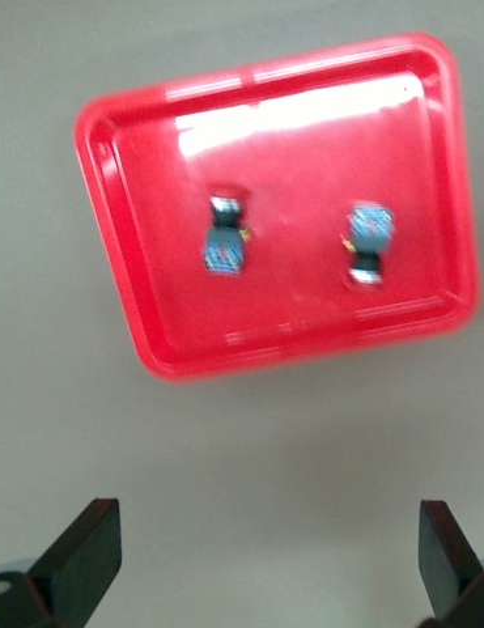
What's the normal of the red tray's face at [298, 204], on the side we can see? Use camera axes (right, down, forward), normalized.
x=-0.10, y=0.28, z=-0.96
